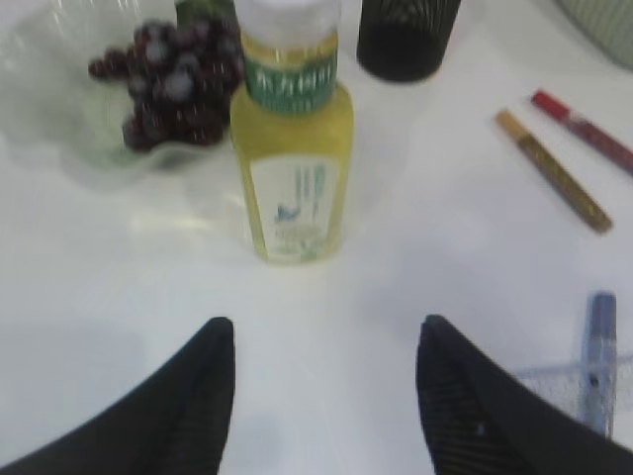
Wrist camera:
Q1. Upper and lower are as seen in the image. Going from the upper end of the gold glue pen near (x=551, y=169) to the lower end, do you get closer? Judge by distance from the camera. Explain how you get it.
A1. Ends: lower (x=607, y=231); upper (x=500, y=112)
Axis, upper to lower (right, down, forward): x=0.42, y=0.79, z=-0.44
Result: Yes.

